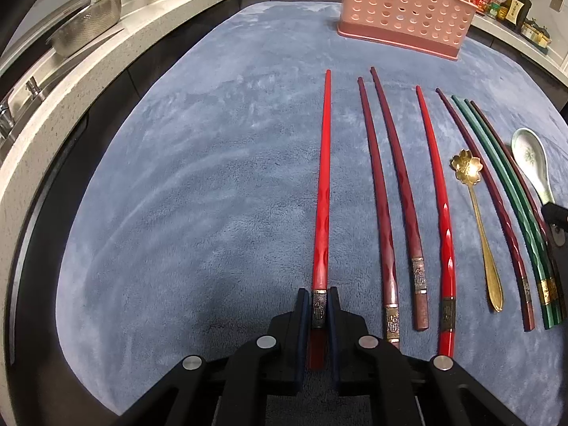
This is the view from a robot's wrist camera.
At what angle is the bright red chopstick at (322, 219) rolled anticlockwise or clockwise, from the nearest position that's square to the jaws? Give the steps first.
Ends: upper (328, 69); lower (316, 370)
Axis, lower to upper (right, down, forward): [0.10, -0.88, 0.46]
Fingers: [0.12, -0.19, 0.97]
Result: 3° clockwise

